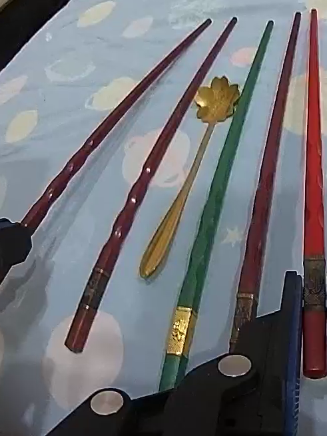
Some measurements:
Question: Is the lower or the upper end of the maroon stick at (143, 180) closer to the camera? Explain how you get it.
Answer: Ends: lower (71, 351); upper (235, 18)
Axis, upper to lower (right, down, forward): [-0.37, 0.84, -0.39]
Result: lower

